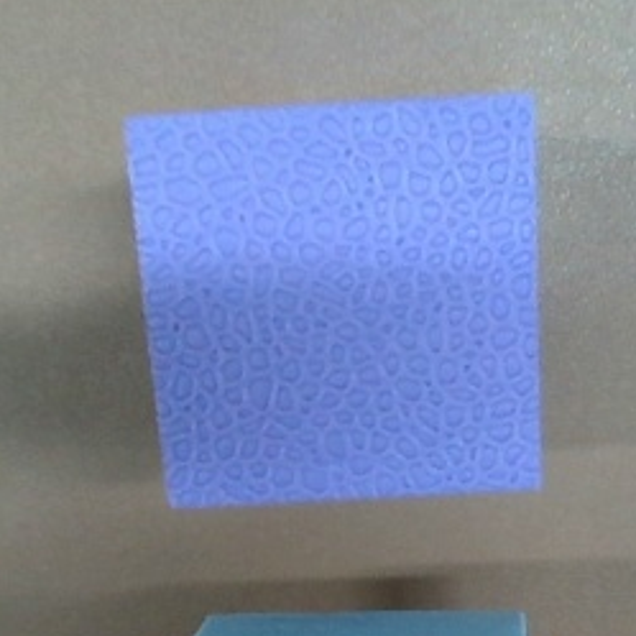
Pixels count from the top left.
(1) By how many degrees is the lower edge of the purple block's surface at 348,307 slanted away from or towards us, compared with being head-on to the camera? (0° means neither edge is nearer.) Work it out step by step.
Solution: Normal (right, down, forward): (-0.10, 0.10, -0.99)
Result: 5 degrees away from us
